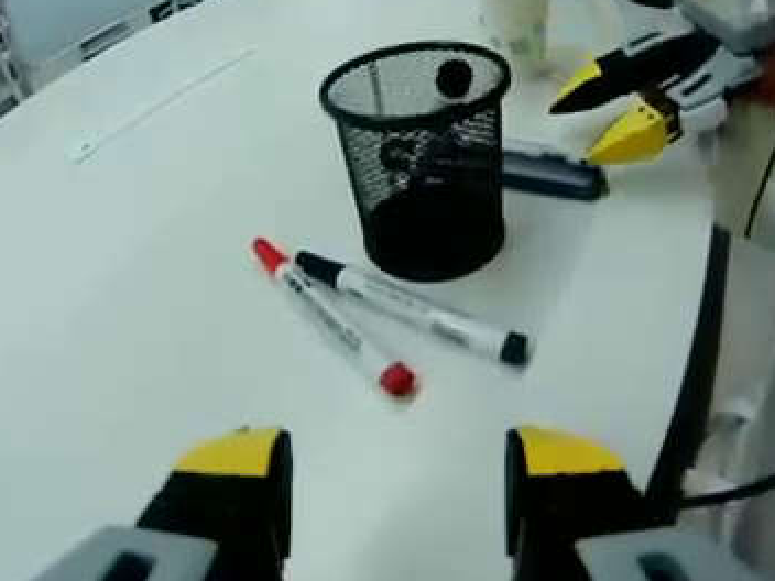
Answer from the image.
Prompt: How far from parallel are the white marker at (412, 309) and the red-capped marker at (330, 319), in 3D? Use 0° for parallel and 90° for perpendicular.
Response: 15°

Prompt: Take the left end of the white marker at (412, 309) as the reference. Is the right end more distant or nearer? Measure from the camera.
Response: nearer

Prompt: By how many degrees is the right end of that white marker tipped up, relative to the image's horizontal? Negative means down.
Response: -24

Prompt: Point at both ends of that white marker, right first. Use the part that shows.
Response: (528, 357) and (297, 256)

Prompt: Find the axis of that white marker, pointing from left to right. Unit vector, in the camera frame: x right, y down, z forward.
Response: (0.81, 0.36, -0.46)

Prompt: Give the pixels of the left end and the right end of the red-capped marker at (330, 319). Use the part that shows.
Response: (254, 240) and (410, 395)

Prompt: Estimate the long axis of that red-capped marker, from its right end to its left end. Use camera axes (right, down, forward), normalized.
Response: (-0.65, -0.53, 0.55)

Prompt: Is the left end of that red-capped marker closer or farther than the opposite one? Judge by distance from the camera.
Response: farther

